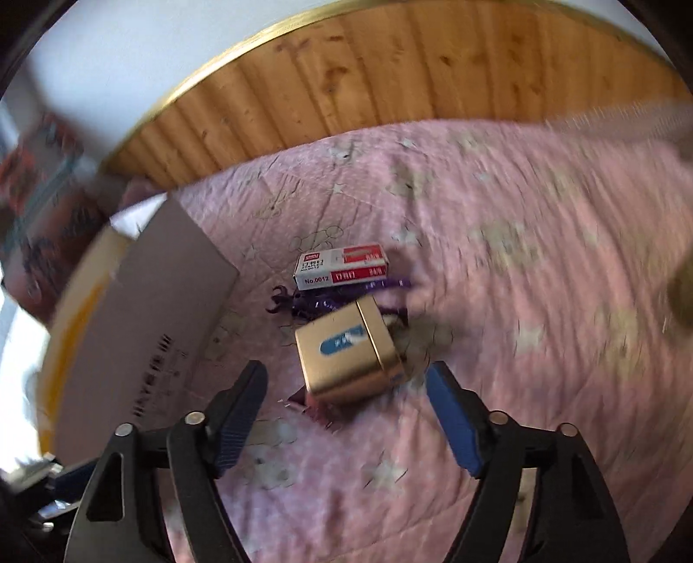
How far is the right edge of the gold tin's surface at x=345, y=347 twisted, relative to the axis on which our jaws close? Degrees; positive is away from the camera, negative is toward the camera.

-18

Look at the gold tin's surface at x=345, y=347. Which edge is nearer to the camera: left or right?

right

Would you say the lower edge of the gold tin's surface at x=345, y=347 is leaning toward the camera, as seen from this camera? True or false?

true

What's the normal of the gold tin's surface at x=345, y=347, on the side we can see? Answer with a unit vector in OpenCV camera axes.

x=-0.31, y=-0.53, z=-0.79

